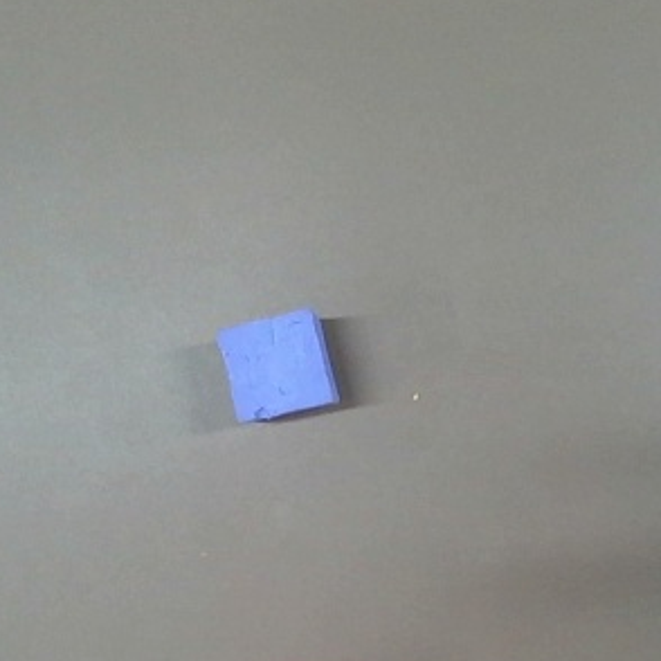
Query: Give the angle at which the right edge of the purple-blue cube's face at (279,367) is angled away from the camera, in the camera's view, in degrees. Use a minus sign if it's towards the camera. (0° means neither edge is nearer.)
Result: -8
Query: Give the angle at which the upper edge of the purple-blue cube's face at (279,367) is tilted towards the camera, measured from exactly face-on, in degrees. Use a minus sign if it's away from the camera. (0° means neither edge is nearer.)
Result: 0
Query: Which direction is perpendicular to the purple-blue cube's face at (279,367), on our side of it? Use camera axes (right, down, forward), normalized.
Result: [-0.08, -0.03, -1.00]
